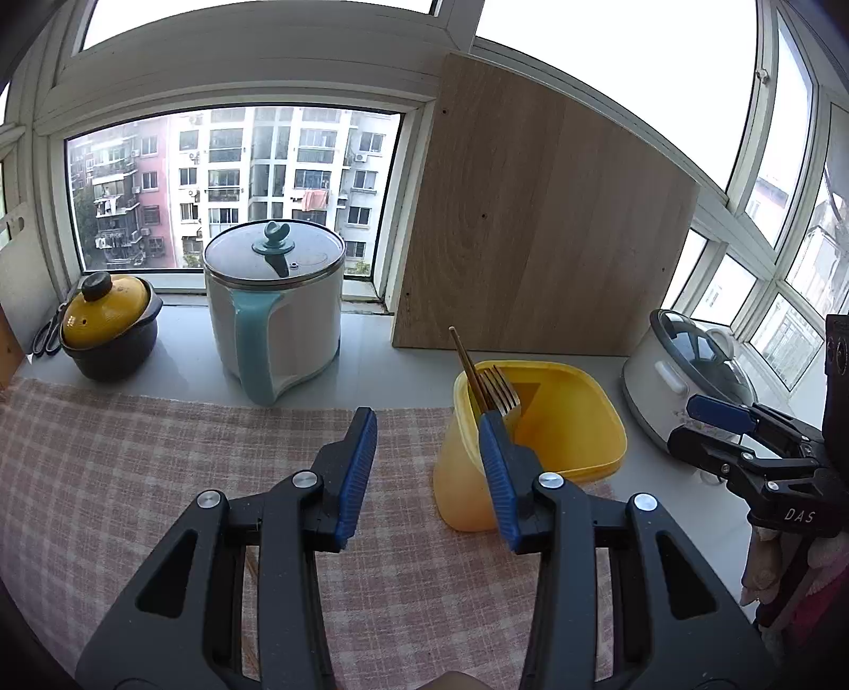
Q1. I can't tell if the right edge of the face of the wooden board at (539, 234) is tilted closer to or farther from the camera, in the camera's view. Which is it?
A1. Farther

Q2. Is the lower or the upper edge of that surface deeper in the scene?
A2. Lower

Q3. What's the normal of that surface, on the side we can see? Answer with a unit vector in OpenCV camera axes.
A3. x=0.21, y=0.53, z=-0.82

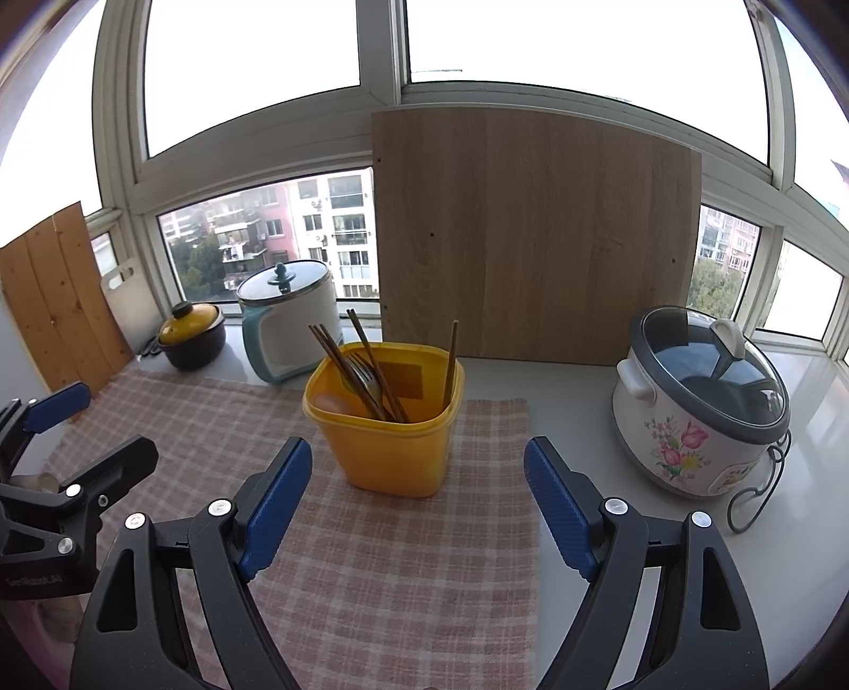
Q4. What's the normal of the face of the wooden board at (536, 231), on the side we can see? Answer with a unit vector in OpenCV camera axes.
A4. x=-0.16, y=0.43, z=-0.89

